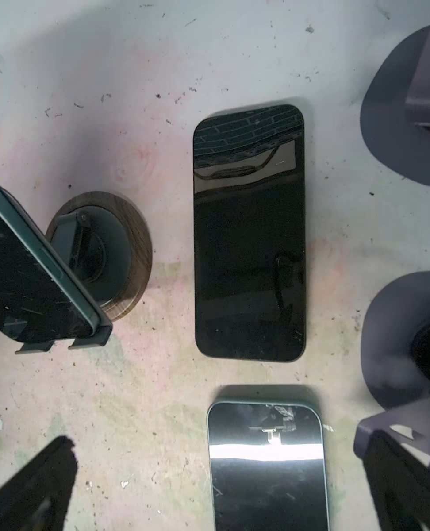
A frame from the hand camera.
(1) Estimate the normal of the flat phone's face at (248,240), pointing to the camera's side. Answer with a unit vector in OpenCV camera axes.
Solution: x=-0.28, y=-0.03, z=-0.96
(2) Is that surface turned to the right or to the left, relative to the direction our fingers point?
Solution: To the left.
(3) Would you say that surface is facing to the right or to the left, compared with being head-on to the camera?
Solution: To the left.
